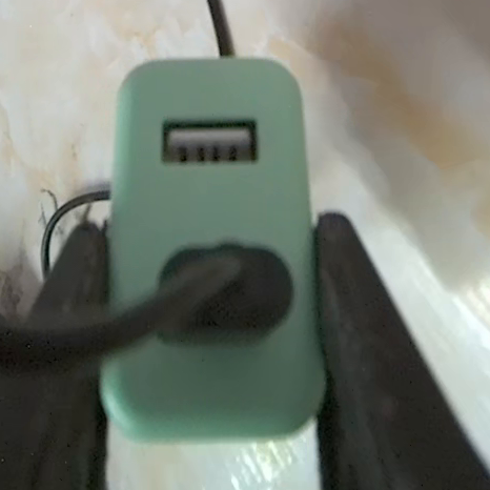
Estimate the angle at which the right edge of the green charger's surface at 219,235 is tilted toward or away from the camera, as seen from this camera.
0°
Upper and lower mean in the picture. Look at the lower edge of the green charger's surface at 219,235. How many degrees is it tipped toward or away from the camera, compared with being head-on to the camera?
Toward by 7°
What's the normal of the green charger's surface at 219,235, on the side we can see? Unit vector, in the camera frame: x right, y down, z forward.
[0.03, -0.12, -0.99]
